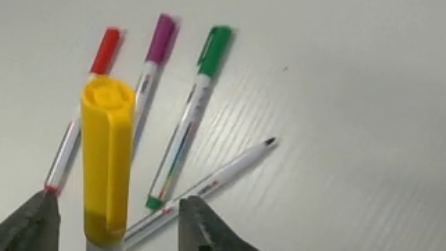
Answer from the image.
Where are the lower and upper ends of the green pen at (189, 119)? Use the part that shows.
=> (154, 210) and (224, 25)
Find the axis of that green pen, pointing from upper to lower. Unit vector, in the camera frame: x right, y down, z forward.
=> x=-0.33, y=0.91, z=-0.27
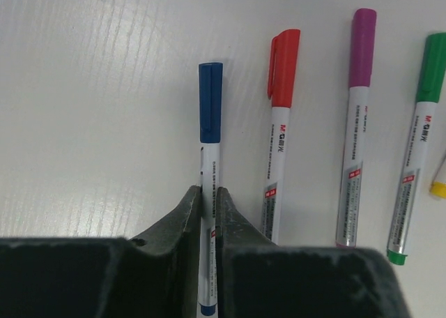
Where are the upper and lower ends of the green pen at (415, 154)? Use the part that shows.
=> (441, 32) and (393, 263)
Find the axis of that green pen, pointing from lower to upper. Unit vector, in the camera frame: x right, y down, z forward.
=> x=0.13, y=-0.99, z=-0.09
